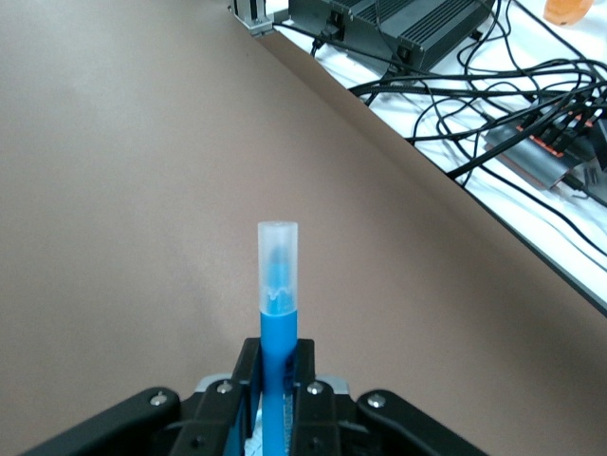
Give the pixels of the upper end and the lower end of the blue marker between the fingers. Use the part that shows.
(x=278, y=221) and (x=278, y=455)
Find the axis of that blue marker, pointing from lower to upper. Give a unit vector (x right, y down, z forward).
x=0.00, y=-1.00, z=-0.05
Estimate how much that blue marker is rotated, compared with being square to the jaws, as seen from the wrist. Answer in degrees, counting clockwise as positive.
1
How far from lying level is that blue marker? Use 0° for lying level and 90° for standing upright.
36 degrees
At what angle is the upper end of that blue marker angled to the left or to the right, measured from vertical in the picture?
0 degrees
